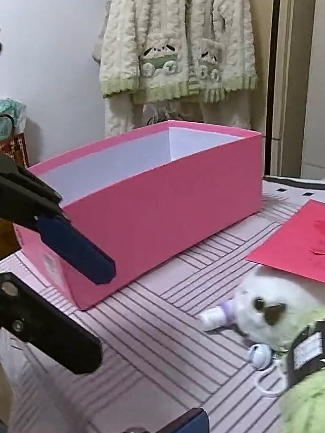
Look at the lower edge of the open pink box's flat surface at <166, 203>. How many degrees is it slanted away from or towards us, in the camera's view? Away from us by 17°
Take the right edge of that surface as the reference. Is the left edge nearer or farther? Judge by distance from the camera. Nearer
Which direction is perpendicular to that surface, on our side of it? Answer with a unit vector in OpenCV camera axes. x=0.61, y=0.24, z=-0.75
